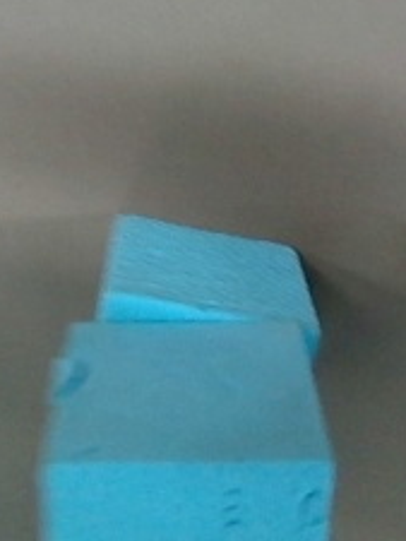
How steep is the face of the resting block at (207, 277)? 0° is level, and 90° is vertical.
89°

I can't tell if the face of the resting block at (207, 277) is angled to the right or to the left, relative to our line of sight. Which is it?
To the right

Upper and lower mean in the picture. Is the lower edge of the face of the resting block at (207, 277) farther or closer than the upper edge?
Closer

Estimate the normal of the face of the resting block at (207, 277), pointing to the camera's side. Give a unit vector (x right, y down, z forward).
x=0.22, y=-0.89, z=-0.39

